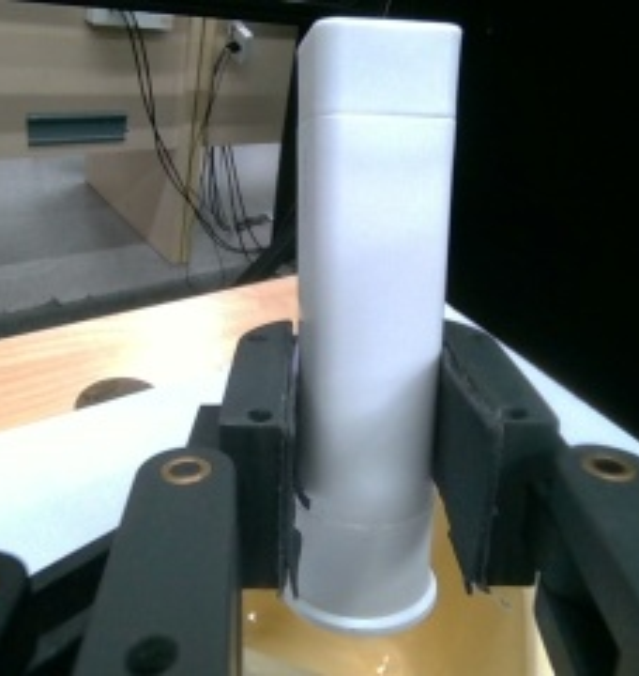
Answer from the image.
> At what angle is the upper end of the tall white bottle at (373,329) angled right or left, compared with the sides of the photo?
3° right
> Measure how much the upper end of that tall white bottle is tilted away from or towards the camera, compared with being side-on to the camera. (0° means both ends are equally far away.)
16° towards
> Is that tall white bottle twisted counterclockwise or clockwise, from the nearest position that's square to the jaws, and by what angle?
2° clockwise
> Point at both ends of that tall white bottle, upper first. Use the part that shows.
(391,20) and (354,632)
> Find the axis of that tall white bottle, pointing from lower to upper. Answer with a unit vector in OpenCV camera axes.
(0.04, -0.97, -0.23)
